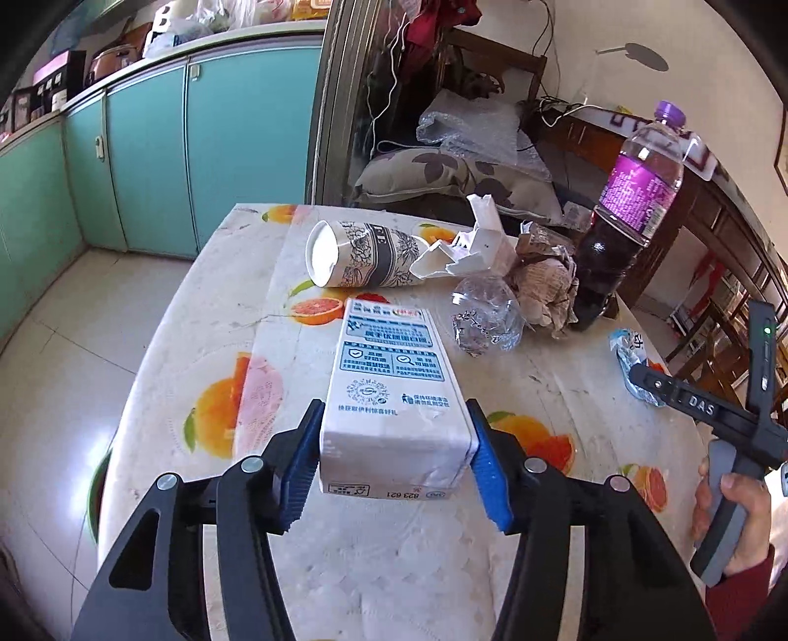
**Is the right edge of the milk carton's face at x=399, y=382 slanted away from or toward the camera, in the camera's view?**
away from the camera

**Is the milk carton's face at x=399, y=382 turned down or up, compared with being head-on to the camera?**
up

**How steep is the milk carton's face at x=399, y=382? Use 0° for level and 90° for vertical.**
19°

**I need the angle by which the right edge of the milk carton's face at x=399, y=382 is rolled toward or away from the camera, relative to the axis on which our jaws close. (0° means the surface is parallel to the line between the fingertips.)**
away from the camera by 9°

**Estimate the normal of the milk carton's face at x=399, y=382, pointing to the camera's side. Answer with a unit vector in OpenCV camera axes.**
x=0.17, y=-0.90, z=-0.41

